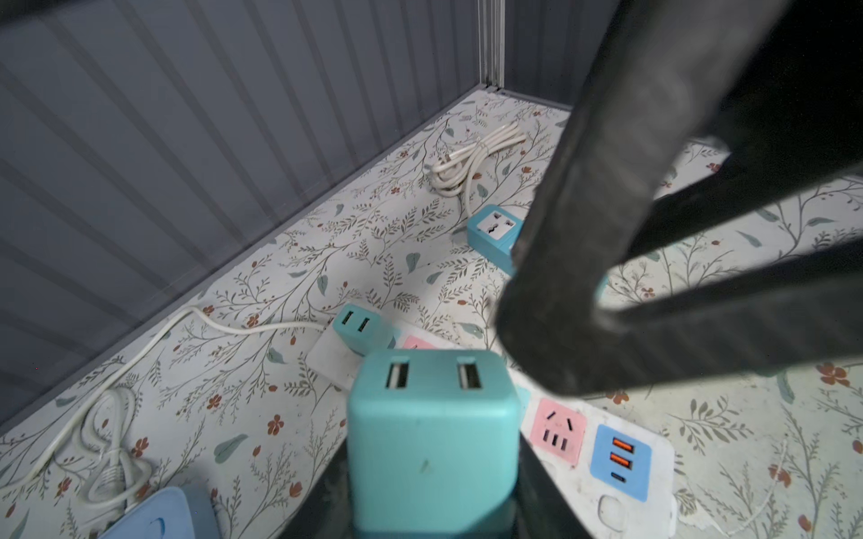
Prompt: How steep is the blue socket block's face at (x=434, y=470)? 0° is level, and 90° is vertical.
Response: 46 deg

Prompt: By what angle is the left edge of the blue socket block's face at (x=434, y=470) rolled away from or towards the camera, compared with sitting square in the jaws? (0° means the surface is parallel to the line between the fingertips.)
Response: 0 deg

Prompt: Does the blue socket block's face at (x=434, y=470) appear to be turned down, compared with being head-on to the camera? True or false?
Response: true

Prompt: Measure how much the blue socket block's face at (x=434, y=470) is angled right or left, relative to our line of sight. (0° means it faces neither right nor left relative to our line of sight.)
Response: right by 2 deg

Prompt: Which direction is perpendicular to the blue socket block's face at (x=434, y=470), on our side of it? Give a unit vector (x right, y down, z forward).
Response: (0.01, 0.11, -0.99)

